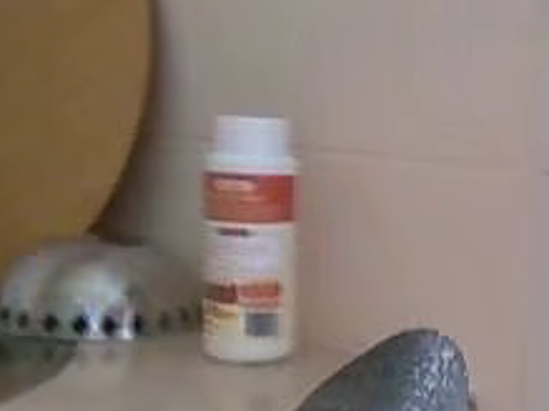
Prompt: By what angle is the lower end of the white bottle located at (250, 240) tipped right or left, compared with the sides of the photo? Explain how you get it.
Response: Ends: lower (249, 362); upper (252, 117)
Result: left by 1°

